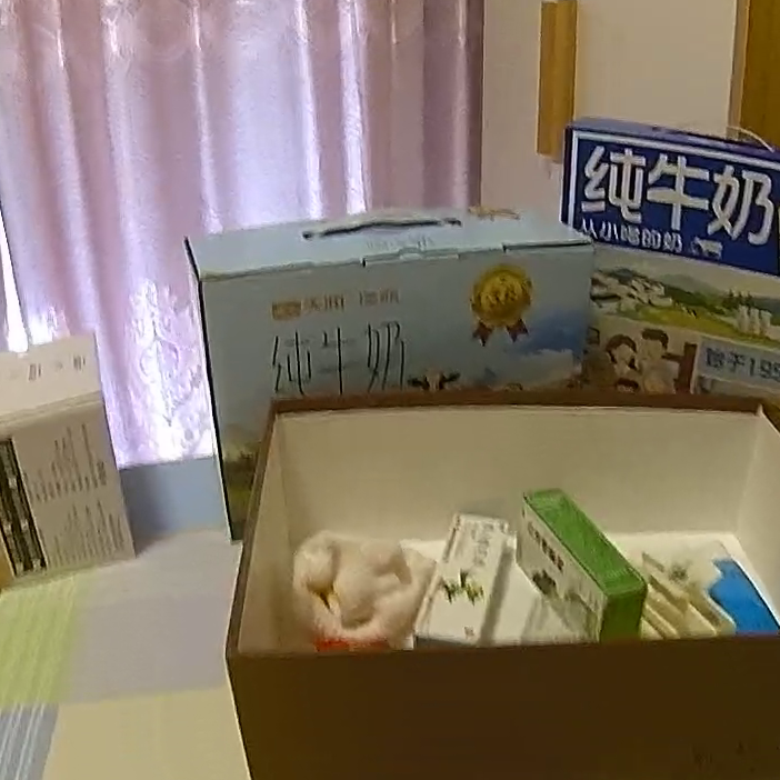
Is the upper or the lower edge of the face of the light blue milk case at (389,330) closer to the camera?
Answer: Upper
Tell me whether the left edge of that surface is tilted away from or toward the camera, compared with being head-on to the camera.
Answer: Toward
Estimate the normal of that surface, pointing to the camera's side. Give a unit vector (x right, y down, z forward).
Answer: (0.29, 0.39, -0.87)
